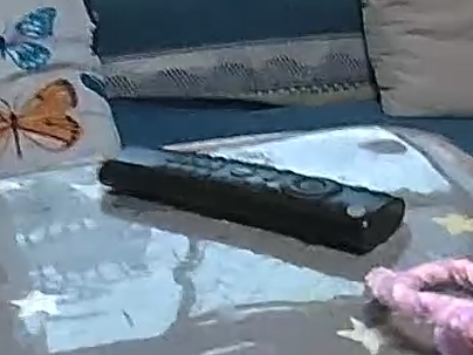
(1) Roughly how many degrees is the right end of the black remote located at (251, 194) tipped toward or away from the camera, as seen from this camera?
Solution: toward the camera by 35 degrees
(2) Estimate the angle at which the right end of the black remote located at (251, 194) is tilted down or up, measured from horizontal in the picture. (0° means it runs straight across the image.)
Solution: down by 13 degrees
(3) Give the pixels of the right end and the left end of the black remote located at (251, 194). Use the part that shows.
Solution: (400, 232) and (101, 161)
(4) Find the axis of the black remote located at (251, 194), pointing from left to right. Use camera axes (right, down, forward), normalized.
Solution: [0.80, 0.17, -0.57]
